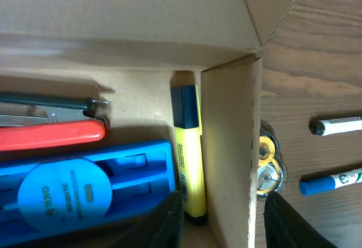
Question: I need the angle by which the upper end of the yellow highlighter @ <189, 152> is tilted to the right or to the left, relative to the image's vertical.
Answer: 4° left.

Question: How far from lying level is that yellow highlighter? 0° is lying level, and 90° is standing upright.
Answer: 2°.

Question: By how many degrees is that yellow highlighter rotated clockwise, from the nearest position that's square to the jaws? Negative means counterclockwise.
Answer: -3

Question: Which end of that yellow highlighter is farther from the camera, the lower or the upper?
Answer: Lower.

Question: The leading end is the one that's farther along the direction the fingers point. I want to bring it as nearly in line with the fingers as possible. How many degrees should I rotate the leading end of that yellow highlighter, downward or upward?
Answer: Turn it 72° down.

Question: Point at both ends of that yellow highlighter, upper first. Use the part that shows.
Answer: <185, 86> and <194, 222>

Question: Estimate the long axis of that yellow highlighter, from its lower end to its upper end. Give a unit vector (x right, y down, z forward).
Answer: (-0.07, -0.99, -0.13)

